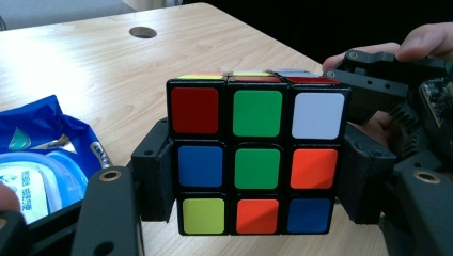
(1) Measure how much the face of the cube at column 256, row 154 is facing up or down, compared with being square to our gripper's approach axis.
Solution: up by 4°
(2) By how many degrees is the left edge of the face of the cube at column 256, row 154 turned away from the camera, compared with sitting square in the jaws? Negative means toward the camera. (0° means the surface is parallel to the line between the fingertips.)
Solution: 1
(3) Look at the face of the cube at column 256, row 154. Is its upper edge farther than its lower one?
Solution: no
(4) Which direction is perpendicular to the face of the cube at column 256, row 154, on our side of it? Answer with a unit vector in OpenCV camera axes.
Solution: x=-0.01, y=0.24, z=-0.97
